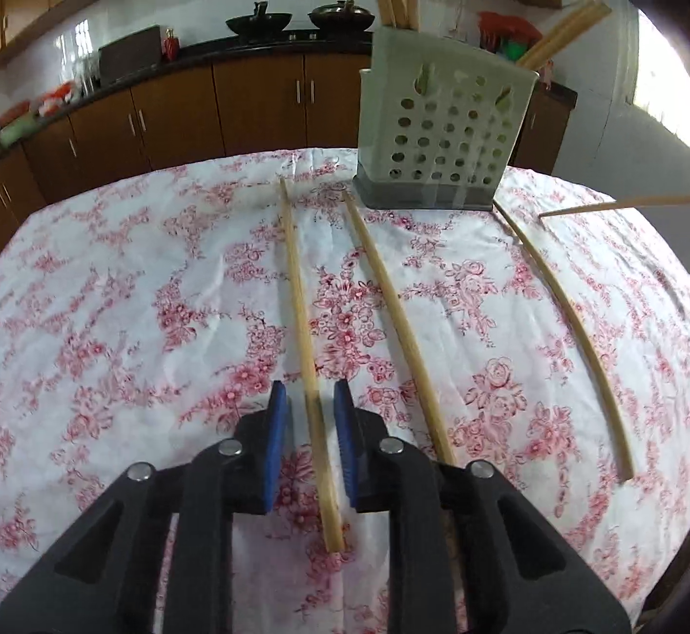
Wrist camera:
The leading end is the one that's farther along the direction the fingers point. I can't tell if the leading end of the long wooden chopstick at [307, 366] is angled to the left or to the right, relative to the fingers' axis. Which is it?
to the left
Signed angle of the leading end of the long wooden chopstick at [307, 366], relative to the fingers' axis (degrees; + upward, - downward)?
37
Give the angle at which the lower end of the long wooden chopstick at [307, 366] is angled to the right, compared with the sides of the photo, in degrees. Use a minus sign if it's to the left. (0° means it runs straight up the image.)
8
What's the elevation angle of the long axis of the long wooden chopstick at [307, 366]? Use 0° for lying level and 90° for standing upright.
0 deg
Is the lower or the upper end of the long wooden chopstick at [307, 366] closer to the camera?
the lower end
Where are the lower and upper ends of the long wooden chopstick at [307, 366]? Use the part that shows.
[336, 552] and [281, 177]
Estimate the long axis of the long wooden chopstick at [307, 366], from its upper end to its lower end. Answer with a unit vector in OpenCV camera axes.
[0.20, 0.78, -0.59]
